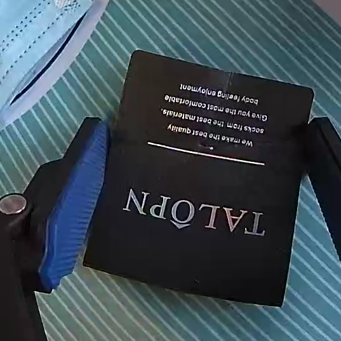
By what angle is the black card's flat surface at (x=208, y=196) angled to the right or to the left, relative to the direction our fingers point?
4° right
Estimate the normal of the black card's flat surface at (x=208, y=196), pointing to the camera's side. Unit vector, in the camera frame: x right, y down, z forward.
(-0.01, -0.02, -1.00)
